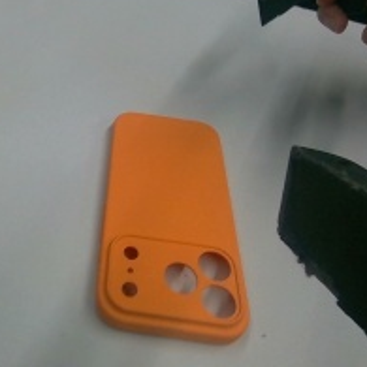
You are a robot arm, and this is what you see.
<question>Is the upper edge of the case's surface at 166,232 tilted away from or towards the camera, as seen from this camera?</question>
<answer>Away from the camera.</answer>
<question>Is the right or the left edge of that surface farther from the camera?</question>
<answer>The right edge.</answer>
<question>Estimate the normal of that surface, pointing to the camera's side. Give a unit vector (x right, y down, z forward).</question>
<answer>[0.26, -0.66, -0.71]</answer>
